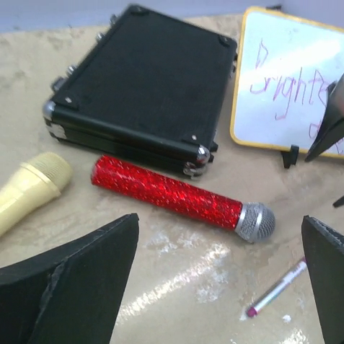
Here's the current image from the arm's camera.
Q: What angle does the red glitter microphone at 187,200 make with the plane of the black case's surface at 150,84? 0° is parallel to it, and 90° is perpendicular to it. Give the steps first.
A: Ends: right 273,231; left 94,166
Axis, left to right (right, down, forward): [0.92, 0.34, -0.17]
Other normal: [0.09, -0.56, -0.83]
Result: 2 degrees
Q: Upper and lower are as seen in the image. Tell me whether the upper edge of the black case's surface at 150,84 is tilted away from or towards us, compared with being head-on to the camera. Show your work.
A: Normal (right, down, forward): [0.09, -0.56, -0.83]
Result: away
